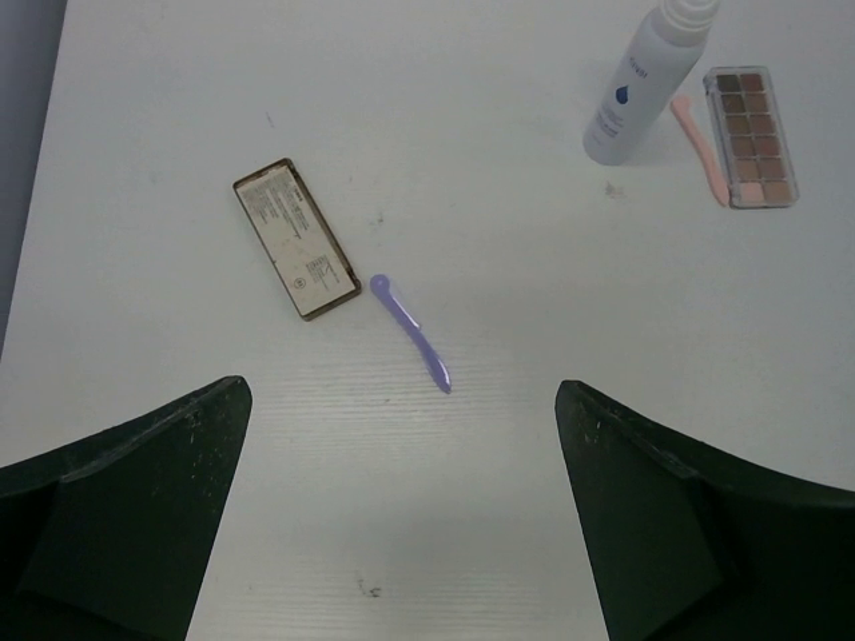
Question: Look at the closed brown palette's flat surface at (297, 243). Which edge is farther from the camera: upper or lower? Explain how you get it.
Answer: Normal (right, down, forward): [0.02, -0.26, -0.97]
Result: The upper edge

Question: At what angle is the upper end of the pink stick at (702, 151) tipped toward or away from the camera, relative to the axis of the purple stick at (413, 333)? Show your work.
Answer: Ends: upper (675, 96); lower (729, 206)
Axis, lower to upper (right, down, forward): [-0.29, -0.92, 0.24]
Other ends: upper (374, 276); lower (453, 390)
Other axis, lower to upper: [-0.56, -0.80, 0.21]
Result: 11 deg away from the camera

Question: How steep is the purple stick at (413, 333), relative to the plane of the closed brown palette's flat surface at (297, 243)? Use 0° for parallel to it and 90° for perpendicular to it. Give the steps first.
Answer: Ends: upper (374, 276); lower (453, 390)
Axis, lower to upper (right, down, forward): [-0.56, -0.80, 0.21]
Other normal: [0.02, -0.26, -0.97]
Result: 0 deg

